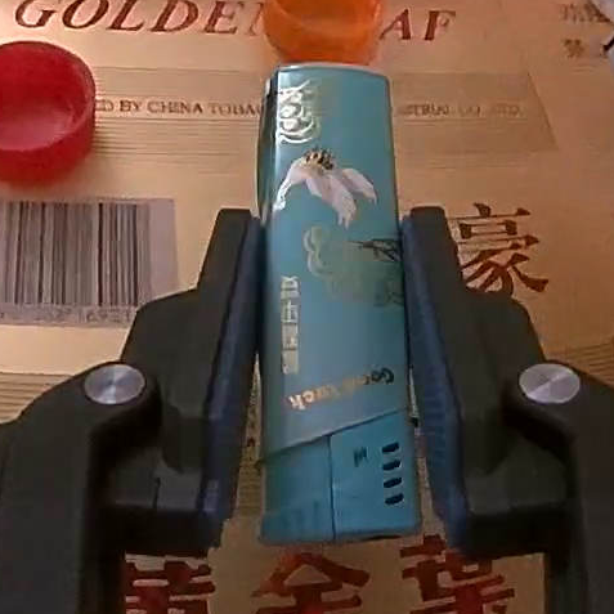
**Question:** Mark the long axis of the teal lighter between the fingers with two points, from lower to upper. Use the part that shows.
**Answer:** (344, 541) and (324, 63)

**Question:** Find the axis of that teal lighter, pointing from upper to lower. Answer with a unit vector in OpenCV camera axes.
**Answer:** x=0.02, y=0.95, z=-0.30

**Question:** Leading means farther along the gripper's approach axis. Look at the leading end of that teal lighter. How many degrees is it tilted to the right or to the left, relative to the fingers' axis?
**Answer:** To the left by 3 degrees.

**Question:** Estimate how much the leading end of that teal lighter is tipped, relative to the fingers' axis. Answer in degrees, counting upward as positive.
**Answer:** 37

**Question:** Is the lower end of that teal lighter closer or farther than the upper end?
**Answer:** Closer.

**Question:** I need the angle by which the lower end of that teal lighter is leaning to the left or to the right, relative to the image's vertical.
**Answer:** To the right by 2 degrees.

